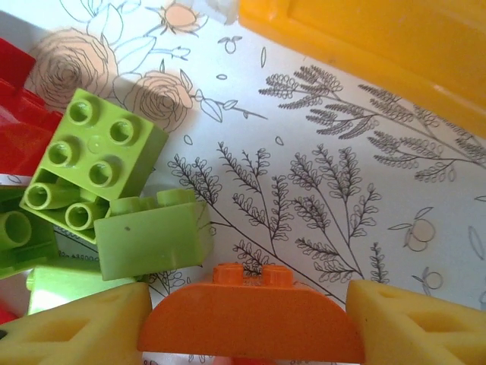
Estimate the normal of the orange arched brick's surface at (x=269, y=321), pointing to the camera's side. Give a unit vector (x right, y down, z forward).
x=0.01, y=-0.27, z=-0.96
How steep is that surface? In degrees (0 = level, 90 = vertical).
13 degrees
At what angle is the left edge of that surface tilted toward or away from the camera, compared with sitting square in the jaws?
1 degree toward the camera
